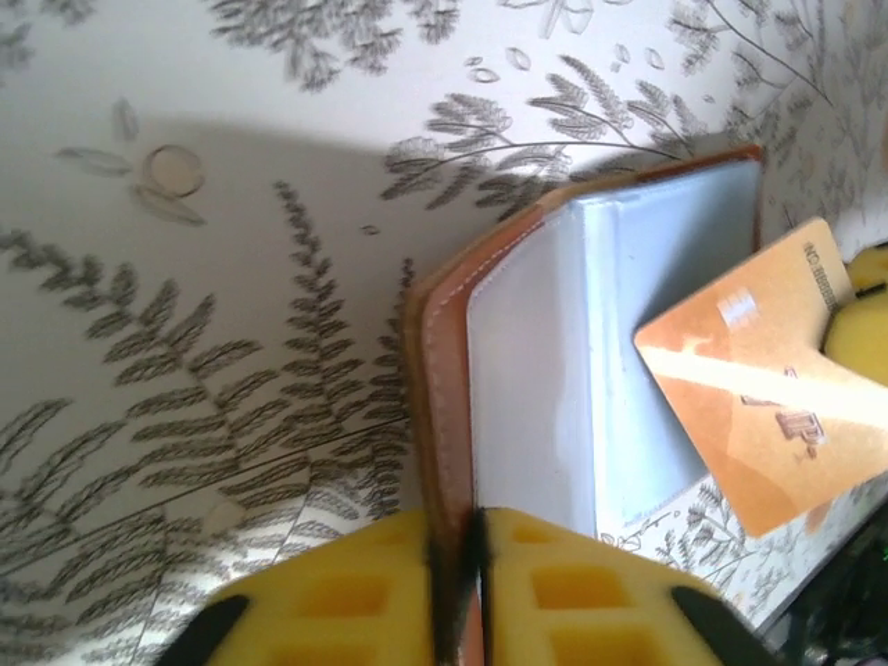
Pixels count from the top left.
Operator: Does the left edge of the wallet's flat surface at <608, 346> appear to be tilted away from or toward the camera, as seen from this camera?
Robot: toward the camera
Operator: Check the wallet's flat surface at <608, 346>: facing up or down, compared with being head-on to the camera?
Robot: down
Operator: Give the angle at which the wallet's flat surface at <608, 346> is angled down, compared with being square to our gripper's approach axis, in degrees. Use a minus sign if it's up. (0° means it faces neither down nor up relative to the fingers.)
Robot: -9
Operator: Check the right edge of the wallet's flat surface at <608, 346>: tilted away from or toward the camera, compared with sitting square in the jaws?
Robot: away from the camera
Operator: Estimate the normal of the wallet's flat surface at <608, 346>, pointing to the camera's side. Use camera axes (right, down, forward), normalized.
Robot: x=0.59, y=0.22, z=-0.78
